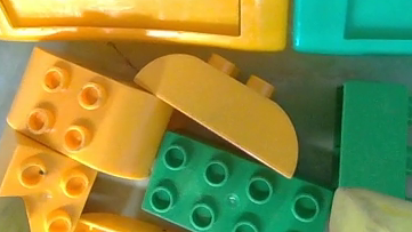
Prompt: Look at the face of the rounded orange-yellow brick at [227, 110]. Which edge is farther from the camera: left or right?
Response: left

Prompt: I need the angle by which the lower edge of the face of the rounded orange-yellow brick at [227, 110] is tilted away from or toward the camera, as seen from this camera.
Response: 2 deg toward

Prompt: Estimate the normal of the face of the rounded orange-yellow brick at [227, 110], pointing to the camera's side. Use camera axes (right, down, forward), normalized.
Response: (-0.19, -0.03, -0.98)

